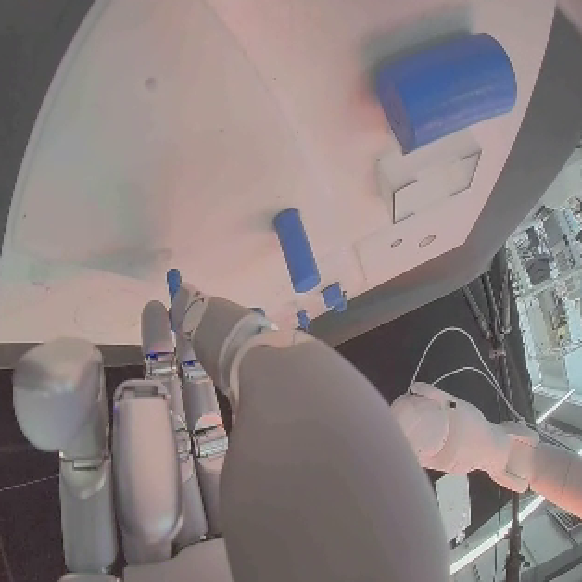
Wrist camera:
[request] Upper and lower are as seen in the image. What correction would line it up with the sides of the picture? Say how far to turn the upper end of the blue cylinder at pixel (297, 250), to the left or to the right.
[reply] turn it 19 degrees right
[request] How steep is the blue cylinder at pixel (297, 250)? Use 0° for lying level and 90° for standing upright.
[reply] 88 degrees
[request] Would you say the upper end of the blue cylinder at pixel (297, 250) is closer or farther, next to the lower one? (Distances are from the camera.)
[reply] farther
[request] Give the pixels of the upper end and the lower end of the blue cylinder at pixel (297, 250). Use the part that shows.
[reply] (283, 210) and (310, 289)
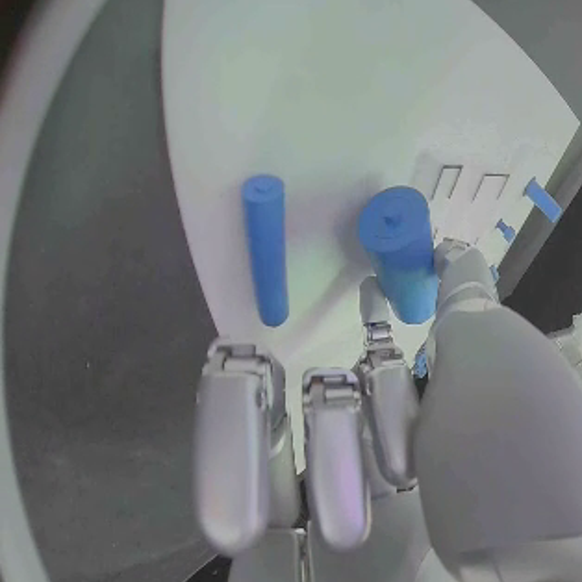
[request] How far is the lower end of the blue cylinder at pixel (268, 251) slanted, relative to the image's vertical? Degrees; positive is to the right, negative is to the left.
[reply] 6
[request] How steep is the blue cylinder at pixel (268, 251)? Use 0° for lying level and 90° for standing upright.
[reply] 4 degrees
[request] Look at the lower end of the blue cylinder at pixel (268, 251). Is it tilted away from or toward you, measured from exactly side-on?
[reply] away
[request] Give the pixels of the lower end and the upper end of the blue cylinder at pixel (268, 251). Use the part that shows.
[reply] (278, 325) and (262, 175)
